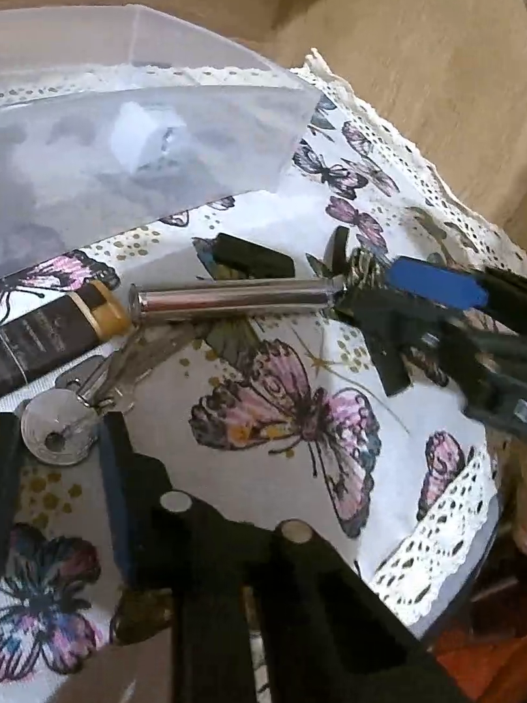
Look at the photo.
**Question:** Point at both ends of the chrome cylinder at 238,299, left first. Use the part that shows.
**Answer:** 129,308 and 345,291

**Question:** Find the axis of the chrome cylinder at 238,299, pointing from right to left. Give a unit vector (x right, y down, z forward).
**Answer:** (-0.80, 0.11, -0.58)

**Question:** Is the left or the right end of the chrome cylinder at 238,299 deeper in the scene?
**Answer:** The right end.

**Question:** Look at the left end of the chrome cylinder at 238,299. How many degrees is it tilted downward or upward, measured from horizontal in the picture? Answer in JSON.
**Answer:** {"direction": "down", "degrees": 4}

